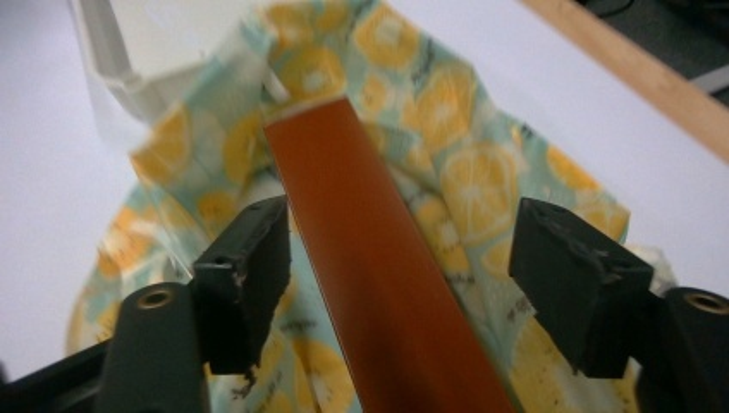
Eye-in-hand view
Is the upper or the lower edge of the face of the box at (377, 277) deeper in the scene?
Upper
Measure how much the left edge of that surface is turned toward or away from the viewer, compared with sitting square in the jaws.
Away by 2°
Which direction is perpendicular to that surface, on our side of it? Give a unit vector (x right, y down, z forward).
(-0.03, -0.49, -0.87)
